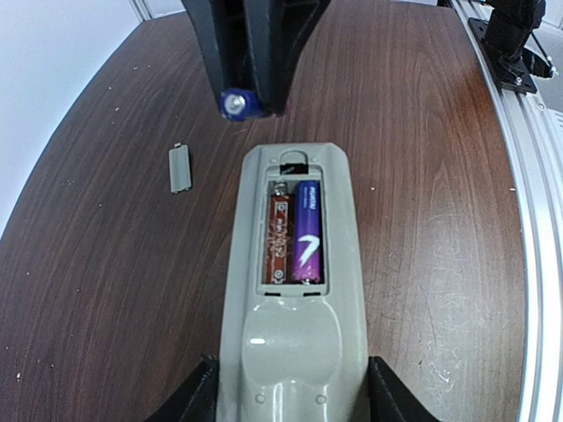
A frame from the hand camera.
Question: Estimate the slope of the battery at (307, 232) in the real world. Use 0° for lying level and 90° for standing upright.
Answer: 7°

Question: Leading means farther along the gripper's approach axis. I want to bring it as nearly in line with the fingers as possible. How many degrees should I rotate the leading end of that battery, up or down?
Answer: turn it down by 34°

